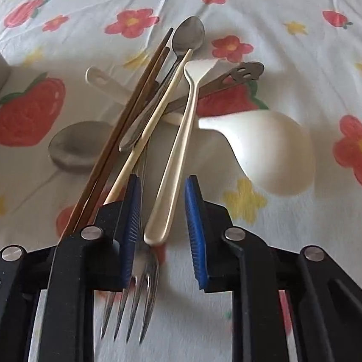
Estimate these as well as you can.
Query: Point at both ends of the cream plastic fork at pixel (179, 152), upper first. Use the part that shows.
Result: (201, 56) and (154, 246)
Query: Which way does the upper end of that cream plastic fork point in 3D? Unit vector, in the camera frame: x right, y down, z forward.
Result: (0.23, -0.96, 0.15)
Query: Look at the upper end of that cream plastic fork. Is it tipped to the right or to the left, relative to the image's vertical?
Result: right
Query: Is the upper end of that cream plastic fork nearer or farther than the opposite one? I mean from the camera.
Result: farther
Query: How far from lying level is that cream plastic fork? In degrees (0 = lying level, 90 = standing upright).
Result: 12 degrees
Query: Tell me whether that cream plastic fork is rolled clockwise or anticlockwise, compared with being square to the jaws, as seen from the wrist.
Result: clockwise
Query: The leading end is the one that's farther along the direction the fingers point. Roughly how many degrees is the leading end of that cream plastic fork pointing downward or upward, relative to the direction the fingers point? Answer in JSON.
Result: {"direction": "up", "degrees": 54}
